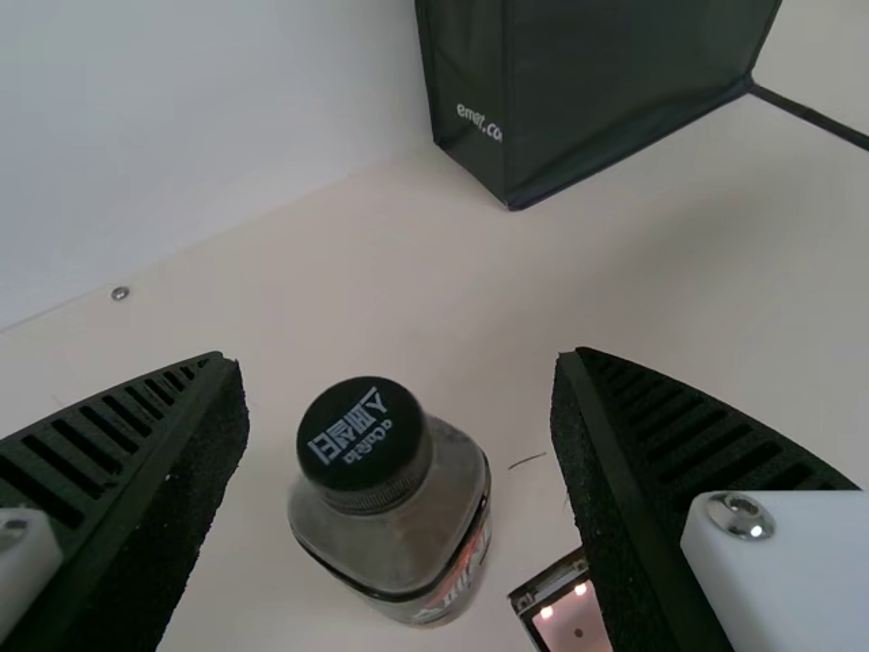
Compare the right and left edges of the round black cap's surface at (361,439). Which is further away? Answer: Left
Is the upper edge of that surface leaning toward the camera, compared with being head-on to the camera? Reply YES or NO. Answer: NO
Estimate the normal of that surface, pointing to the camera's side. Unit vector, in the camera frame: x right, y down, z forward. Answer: [-0.10, -0.60, -0.80]
